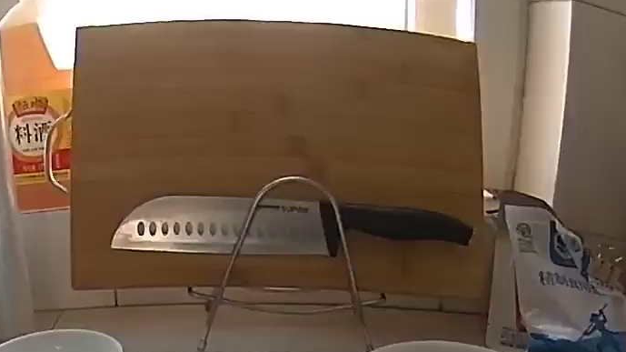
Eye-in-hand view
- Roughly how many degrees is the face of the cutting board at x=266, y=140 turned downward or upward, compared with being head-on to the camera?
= Up by 15°
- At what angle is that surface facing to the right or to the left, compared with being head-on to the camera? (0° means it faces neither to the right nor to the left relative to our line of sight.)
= Right by 3°
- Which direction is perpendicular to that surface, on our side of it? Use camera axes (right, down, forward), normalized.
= [0.11, -0.21, -0.97]
